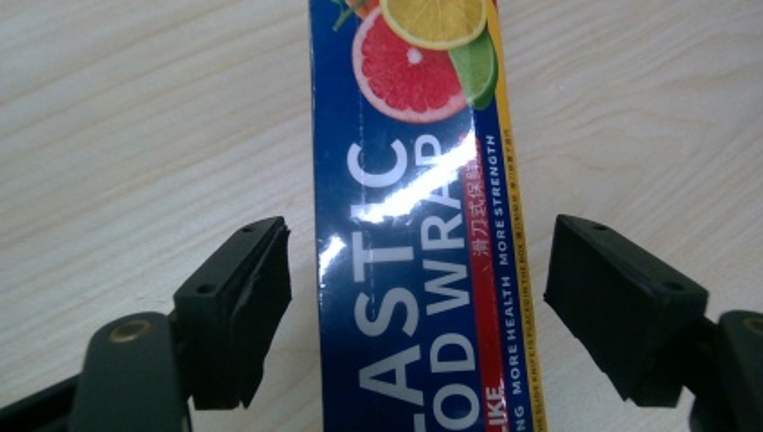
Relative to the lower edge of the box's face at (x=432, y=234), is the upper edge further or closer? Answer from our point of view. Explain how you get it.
Normal (right, down, forward): (0.02, -0.19, -0.98)
Result: further
